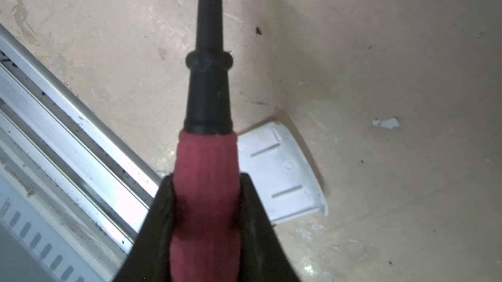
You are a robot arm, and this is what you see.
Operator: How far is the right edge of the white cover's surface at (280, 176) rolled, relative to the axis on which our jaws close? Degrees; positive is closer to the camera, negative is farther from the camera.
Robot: 18
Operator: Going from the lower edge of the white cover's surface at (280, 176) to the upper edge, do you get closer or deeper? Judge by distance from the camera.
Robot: closer
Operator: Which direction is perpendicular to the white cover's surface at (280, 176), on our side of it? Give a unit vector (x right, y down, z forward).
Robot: (-0.14, 0.49, -0.86)
